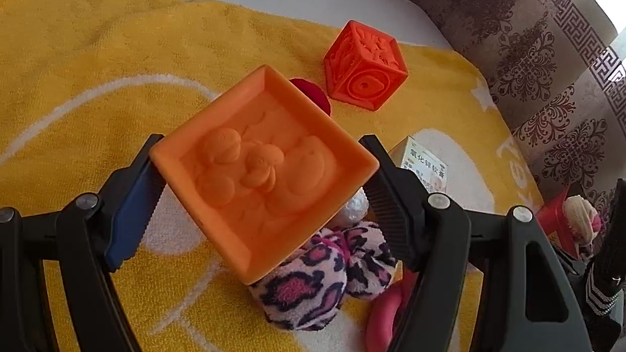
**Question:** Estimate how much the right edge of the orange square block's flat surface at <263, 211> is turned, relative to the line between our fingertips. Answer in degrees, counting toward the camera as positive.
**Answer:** 5

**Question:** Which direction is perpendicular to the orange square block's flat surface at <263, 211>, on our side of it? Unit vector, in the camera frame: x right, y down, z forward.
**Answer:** x=0.07, y=-0.20, z=-0.98

